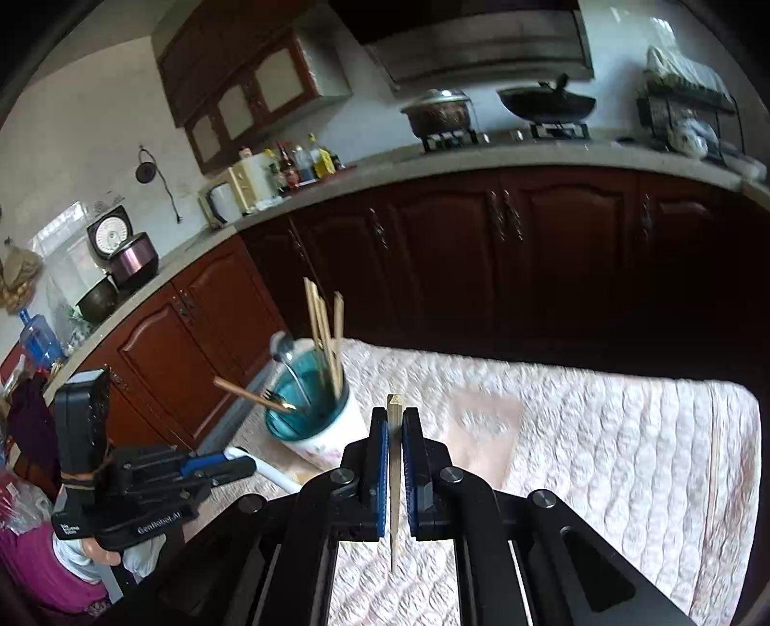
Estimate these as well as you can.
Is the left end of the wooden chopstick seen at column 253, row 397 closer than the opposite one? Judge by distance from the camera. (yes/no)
yes
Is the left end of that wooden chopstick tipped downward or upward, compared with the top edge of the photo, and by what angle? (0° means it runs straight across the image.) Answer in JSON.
{"direction": "up", "degrees": 23}
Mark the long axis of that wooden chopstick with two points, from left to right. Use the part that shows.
column 213, row 379 and column 293, row 414
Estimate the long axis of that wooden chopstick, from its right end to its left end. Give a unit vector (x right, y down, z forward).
x=-0.63, y=-0.50, z=-0.59
